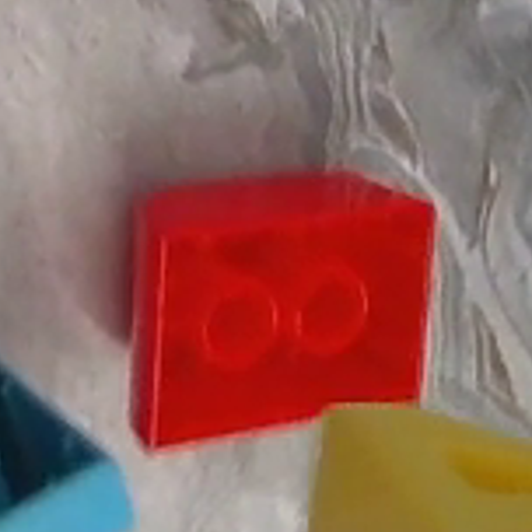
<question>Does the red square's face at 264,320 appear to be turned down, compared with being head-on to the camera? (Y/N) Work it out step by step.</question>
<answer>Normal (right, down, forward): (0.60, 0.34, -0.72)
Result: Y</answer>
